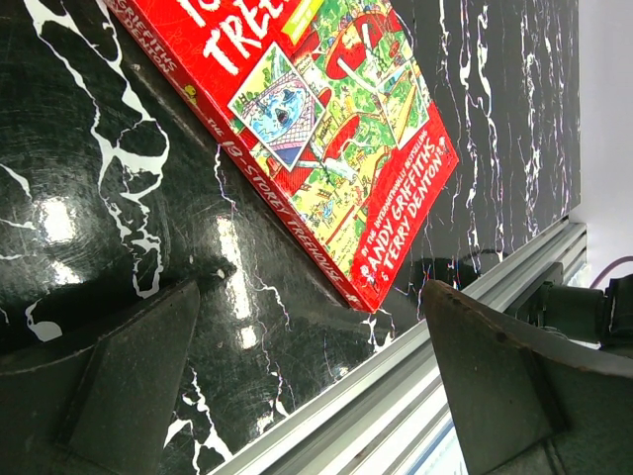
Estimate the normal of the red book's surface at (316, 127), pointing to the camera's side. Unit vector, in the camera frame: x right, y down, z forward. x=0.69, y=0.05, z=-0.72
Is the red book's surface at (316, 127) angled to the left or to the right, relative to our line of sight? right
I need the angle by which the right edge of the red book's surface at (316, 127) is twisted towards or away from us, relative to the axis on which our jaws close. away by 44°
